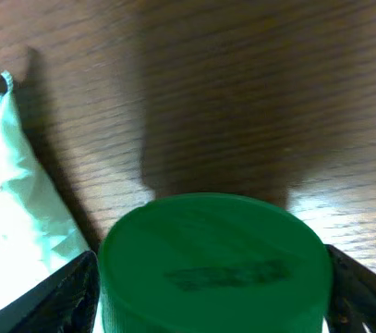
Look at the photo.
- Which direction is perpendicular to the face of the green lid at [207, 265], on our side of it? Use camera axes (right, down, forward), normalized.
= [0.02, -0.83, -0.55]
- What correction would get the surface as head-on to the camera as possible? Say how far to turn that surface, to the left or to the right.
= Turn it left by 4 deg.
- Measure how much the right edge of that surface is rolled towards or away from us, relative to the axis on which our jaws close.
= Away by 2 deg.
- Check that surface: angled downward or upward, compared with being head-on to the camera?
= Up.
